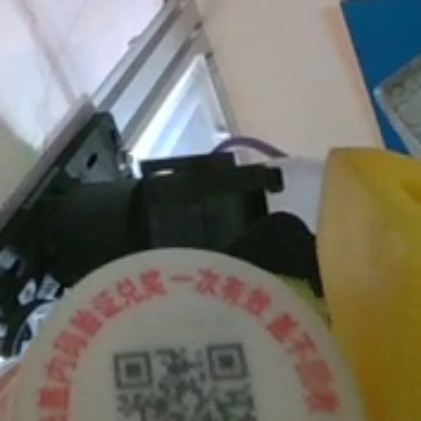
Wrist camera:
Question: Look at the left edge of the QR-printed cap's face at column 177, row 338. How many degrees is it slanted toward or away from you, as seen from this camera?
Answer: 2 degrees toward.

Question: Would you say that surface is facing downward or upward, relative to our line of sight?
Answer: Up.

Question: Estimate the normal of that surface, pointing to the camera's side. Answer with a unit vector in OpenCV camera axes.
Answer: (0.06, -0.49, -0.87)

